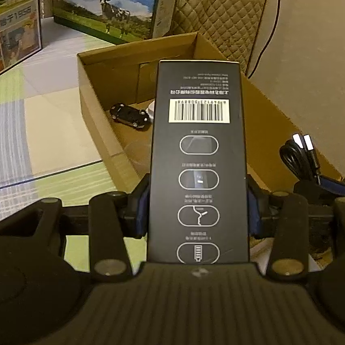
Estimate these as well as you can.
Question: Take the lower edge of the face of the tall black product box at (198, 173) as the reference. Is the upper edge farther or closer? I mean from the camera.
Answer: Farther.

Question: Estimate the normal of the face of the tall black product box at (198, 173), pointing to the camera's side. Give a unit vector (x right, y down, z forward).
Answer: x=-0.04, y=-0.28, z=-0.96

